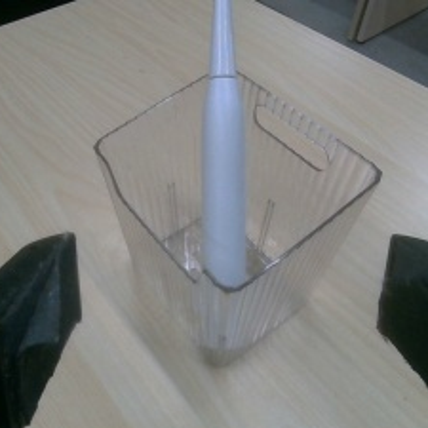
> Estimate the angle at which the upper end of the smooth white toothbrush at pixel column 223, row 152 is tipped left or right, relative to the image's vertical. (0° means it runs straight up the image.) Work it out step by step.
Ends: upper column 221, row 0; lower column 225, row 288
Result: Left by 1 degree.
